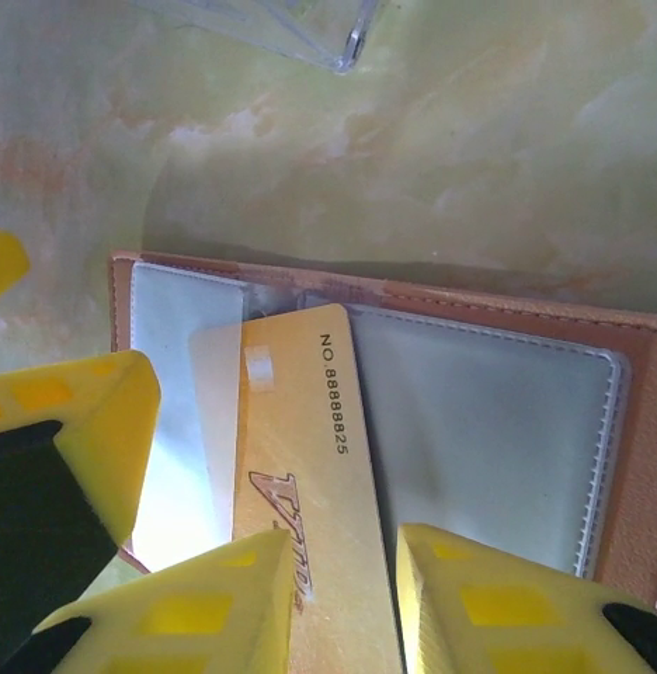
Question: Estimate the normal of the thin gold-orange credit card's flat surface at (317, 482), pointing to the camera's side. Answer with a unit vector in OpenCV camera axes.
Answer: [-0.58, 0.12, -0.81]

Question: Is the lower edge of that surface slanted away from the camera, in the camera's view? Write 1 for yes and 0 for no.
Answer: 1

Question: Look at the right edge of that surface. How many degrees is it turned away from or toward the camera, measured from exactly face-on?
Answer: Toward by 39°.

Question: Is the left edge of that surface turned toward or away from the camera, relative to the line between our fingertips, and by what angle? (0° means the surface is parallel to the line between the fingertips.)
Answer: Away by 34°.

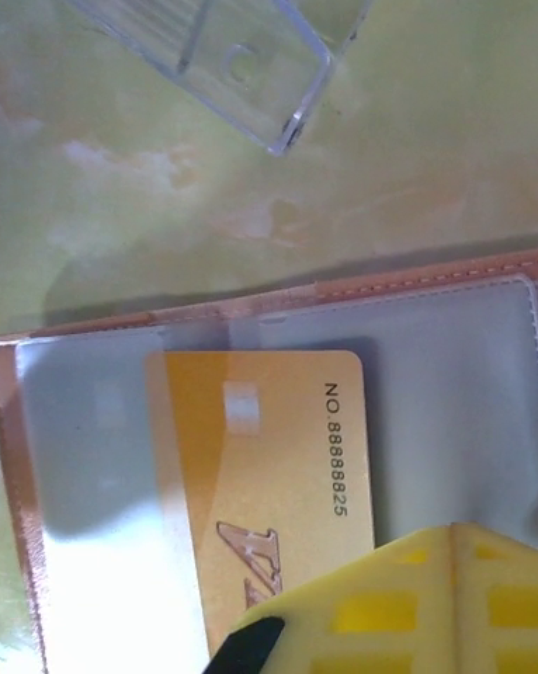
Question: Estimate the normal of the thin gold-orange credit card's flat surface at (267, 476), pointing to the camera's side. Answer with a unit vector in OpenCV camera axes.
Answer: [-0.61, 0.08, -0.79]

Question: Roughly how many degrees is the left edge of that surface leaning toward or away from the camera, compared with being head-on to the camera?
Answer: Away by 39°.

